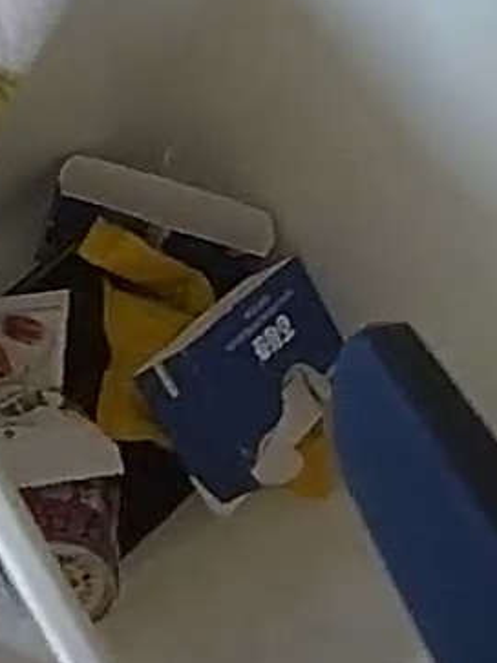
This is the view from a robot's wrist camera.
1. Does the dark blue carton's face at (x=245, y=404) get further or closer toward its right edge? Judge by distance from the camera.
Further
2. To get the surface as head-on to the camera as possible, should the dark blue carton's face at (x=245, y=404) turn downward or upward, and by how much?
Turn it 6 degrees downward
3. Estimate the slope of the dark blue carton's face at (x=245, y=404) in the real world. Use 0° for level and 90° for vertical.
14 degrees
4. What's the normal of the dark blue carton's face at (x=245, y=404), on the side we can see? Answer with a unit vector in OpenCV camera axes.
x=0.53, y=-0.15, z=-0.83
